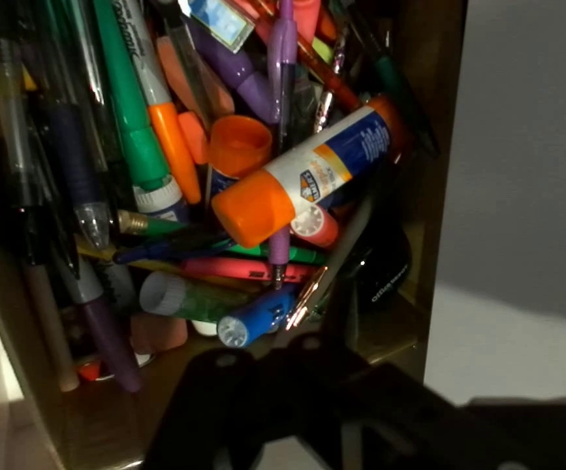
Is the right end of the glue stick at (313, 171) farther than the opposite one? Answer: Yes
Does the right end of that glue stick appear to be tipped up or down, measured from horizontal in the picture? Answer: Up
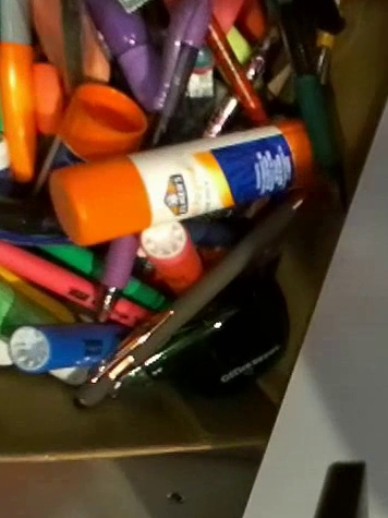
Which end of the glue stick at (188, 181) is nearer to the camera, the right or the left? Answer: Left
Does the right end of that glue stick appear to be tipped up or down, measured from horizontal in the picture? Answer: Up
